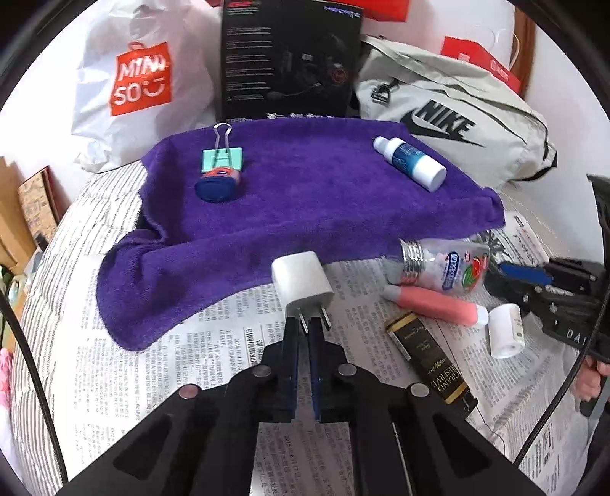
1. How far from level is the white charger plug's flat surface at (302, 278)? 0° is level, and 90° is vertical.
1 degree.
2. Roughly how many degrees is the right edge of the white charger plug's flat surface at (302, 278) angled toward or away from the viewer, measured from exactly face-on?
4 degrees away from the viewer.
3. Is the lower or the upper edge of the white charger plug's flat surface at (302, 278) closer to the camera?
The lower edge.
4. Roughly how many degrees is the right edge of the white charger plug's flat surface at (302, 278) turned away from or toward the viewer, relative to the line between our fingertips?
3 degrees away from the viewer.
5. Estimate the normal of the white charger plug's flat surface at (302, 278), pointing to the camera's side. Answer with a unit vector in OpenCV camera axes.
x=0.07, y=-0.65, z=-0.76
